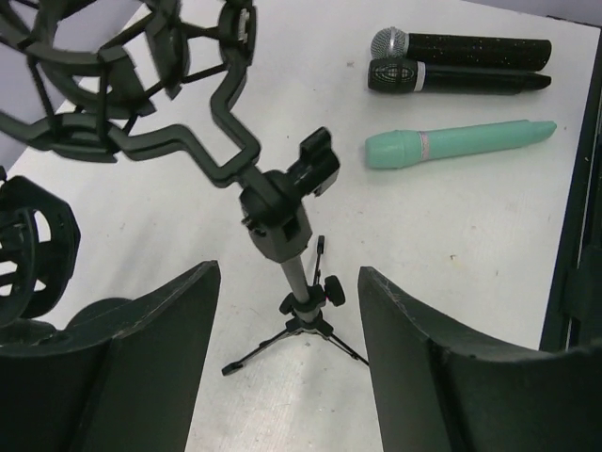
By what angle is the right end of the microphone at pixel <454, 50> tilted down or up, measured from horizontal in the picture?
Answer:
5° down
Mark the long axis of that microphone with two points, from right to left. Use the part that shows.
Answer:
<549, 59> and <371, 42>
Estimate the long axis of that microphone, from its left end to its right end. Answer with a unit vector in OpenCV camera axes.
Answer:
(0.99, 0.12, -0.06)
